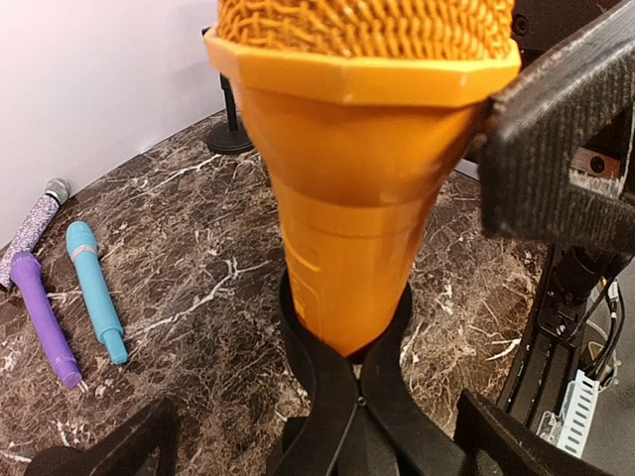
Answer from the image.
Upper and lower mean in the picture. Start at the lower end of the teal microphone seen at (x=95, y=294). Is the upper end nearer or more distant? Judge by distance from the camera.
More distant
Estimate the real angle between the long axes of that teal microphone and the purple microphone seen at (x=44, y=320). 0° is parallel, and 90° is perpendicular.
10°
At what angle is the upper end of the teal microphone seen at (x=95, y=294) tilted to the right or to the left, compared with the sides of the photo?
18° left
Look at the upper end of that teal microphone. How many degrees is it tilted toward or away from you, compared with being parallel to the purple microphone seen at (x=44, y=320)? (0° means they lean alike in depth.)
2° toward
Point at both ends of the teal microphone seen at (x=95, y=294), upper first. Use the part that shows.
(x=75, y=221) and (x=121, y=364)
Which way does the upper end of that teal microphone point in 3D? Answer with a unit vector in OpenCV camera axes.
x=-0.62, y=-0.62, z=0.48
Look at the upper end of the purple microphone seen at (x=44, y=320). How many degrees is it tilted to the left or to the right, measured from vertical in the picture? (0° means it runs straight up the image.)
22° left
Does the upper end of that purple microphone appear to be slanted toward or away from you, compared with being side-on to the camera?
Away
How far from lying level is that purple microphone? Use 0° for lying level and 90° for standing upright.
4°
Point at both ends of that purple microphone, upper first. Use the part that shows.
(x=20, y=252) and (x=75, y=386)
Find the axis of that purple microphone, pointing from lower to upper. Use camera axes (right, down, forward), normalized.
x=-0.75, y=-0.53, z=0.40
